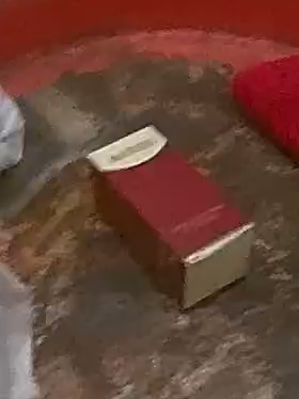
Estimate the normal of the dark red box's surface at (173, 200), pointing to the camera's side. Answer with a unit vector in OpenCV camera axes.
(-0.02, -0.68, -0.73)
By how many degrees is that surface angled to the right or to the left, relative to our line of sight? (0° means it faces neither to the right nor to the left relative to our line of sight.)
0 degrees.
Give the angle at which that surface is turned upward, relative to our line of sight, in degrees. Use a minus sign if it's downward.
43
